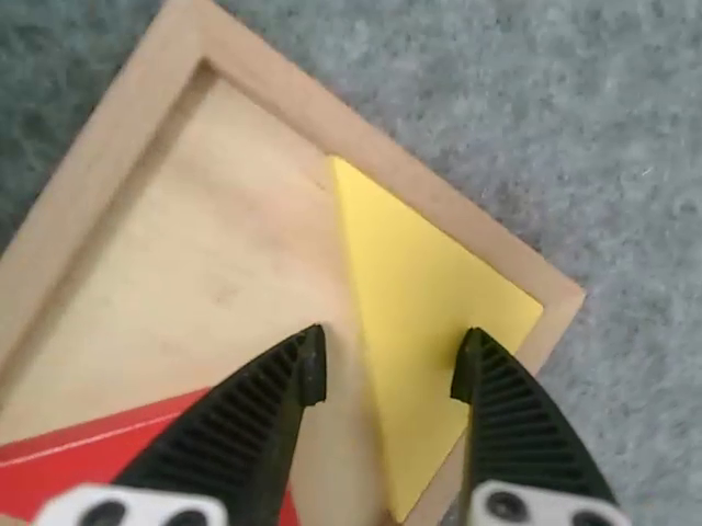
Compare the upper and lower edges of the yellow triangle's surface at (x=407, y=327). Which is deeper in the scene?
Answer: lower
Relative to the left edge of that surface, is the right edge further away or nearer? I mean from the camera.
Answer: further away
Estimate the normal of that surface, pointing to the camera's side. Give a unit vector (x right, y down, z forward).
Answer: x=0.27, y=0.20, z=-0.94
